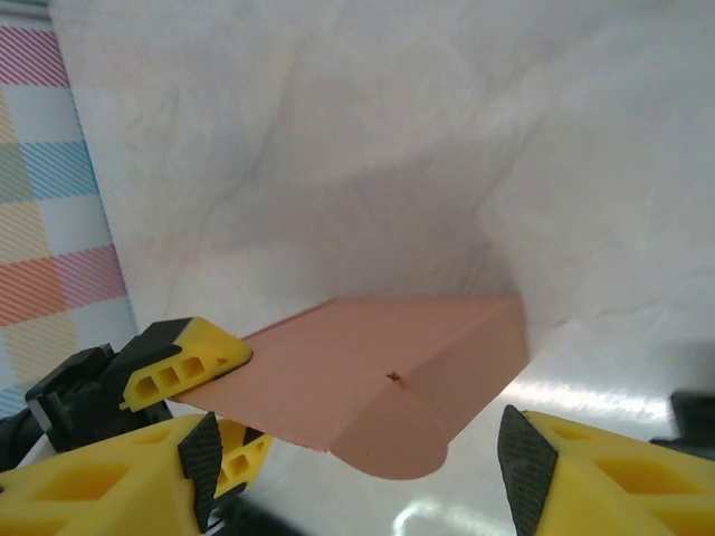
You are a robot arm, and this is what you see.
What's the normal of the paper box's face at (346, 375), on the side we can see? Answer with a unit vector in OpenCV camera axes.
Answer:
[-0.26, -0.96, -0.14]
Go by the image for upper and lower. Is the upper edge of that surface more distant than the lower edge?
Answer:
yes
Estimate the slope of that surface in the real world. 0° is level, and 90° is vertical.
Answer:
87 degrees
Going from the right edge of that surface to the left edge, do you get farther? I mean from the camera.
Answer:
yes
